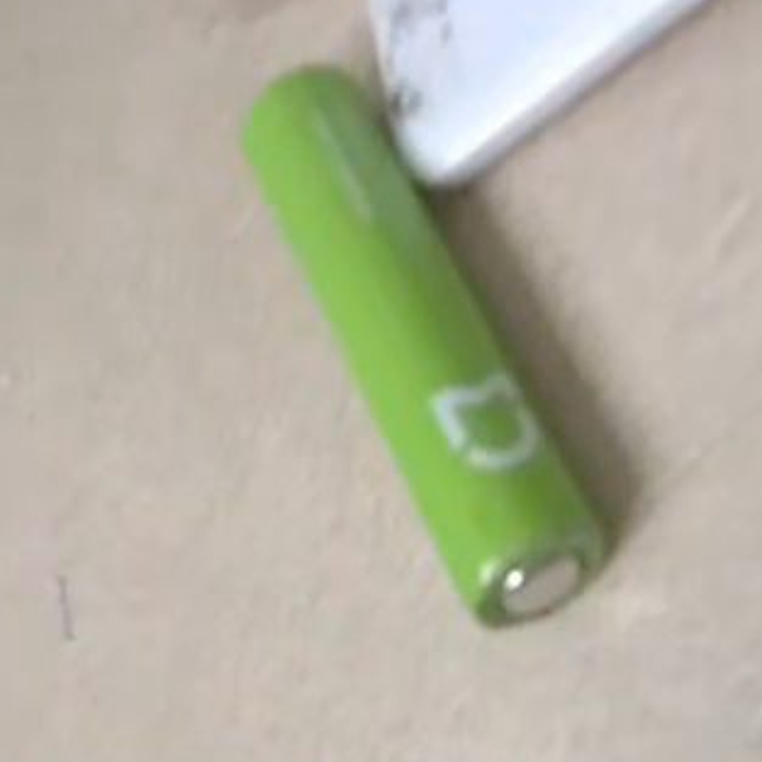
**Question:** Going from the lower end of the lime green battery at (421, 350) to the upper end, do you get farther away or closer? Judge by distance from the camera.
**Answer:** Farther away

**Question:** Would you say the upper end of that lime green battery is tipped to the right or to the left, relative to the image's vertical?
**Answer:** Left

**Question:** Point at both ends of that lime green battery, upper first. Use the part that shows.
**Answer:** (282, 80) and (554, 609)

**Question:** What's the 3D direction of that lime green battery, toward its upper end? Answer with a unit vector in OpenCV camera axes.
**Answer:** (-0.39, -0.74, 0.55)

